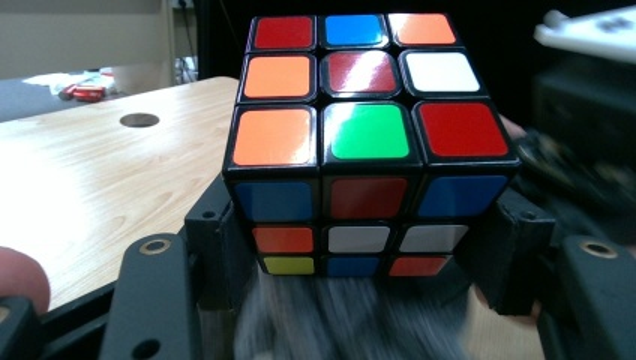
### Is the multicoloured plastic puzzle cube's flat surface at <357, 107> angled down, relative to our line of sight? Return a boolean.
false

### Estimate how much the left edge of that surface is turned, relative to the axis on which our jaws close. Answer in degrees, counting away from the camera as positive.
2

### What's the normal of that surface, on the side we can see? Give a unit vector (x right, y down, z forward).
(-0.04, -0.52, -0.85)

